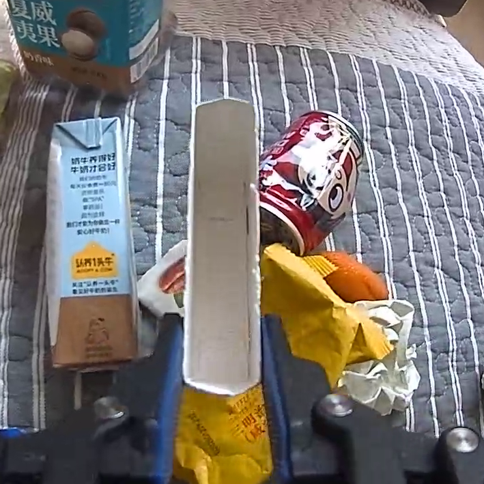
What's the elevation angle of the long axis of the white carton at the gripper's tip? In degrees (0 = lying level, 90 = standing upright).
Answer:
0°
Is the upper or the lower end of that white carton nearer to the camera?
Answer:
the lower end
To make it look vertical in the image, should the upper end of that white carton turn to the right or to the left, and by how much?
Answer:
turn it to the left by 1°
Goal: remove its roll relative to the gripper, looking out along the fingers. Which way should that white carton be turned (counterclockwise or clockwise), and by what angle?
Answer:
turn it counterclockwise by 2°
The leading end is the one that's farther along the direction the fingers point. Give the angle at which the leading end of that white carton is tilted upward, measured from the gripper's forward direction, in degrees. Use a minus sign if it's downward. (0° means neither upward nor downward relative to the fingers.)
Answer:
51
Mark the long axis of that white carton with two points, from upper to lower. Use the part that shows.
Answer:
(226, 99) and (220, 394)
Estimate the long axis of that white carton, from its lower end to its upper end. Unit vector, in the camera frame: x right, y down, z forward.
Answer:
[0.00, -0.93, 0.36]
